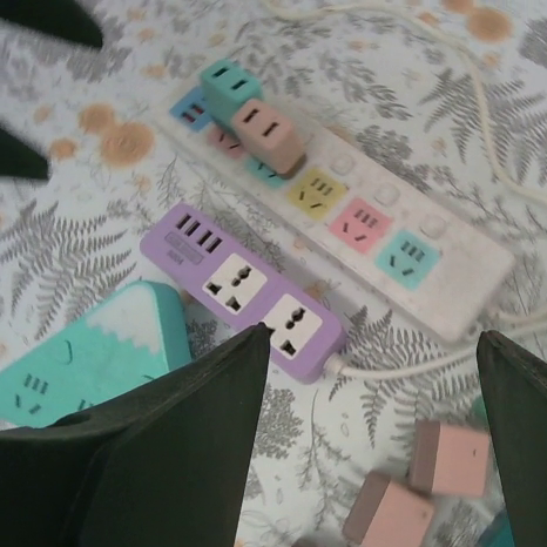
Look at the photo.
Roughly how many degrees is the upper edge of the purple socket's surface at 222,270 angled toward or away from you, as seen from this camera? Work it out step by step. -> Normal (right, down, forward): (-0.23, -0.34, -0.91)
Result: Away from me by 21°
